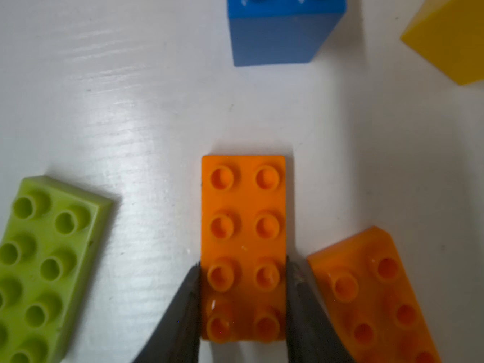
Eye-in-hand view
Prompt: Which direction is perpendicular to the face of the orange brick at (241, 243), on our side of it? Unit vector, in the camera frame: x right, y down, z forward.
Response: [0.04, 0.08, -1.00]

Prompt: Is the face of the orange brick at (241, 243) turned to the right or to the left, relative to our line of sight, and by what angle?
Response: 2° right

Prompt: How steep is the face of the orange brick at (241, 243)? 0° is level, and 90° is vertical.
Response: 3°

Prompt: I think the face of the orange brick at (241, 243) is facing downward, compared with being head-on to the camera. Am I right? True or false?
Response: true

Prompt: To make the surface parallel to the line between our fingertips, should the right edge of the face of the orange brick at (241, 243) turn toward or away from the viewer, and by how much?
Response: turn it 1° toward the viewer

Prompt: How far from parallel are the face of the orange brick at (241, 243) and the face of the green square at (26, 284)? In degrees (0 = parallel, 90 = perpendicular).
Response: 3°

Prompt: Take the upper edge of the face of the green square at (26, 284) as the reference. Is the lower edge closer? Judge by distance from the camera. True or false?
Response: false

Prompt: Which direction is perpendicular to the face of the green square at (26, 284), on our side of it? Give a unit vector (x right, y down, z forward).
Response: [0.03, 0.13, -0.99]

